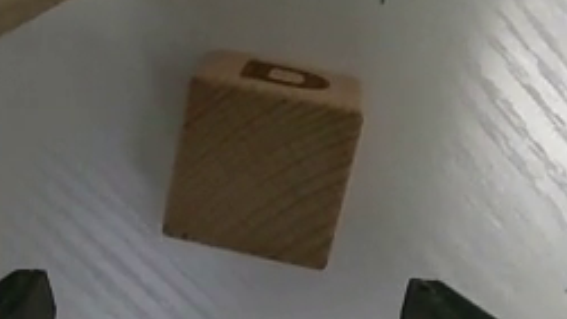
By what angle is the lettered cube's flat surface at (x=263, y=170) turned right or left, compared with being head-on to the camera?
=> 5° left
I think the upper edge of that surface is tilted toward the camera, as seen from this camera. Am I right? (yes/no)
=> Yes
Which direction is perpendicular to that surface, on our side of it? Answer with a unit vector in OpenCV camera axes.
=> x=-0.06, y=0.26, z=-0.97
